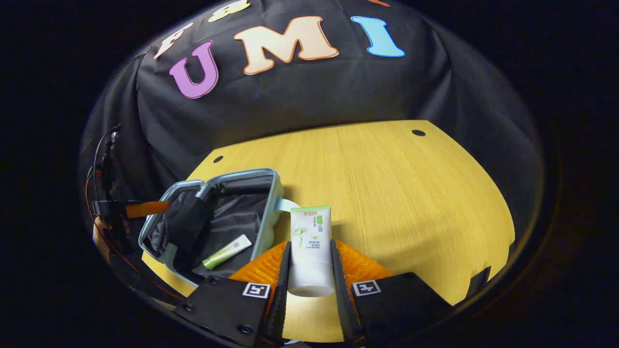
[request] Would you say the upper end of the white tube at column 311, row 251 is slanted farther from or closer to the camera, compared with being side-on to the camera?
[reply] Farther
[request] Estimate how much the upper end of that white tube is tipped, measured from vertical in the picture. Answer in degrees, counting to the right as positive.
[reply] -1
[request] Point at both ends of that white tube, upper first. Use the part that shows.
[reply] column 311, row 205 and column 312, row 296
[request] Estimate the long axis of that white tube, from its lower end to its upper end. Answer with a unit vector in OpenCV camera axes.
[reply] (0.00, -0.48, 0.88)
